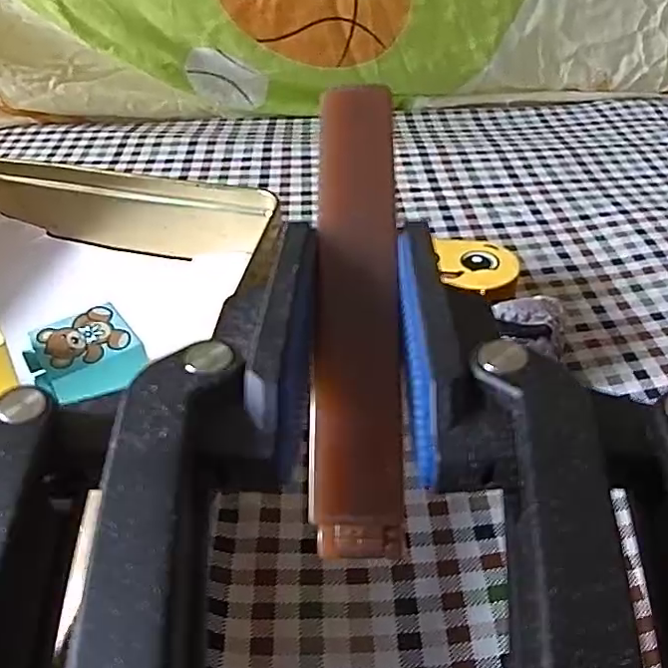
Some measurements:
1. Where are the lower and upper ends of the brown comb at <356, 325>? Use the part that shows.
<356, 559> and <356, 86>
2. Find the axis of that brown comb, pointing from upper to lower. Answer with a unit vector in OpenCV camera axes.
[-0.02, 0.96, -0.27]
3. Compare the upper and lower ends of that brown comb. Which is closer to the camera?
The lower end
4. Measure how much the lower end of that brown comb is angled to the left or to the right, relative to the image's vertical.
0°
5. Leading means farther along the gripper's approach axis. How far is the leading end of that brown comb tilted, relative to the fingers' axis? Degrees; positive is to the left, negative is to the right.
0
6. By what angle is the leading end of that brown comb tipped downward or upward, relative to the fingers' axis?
Upward by 36°
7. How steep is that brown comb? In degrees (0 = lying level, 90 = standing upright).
32°
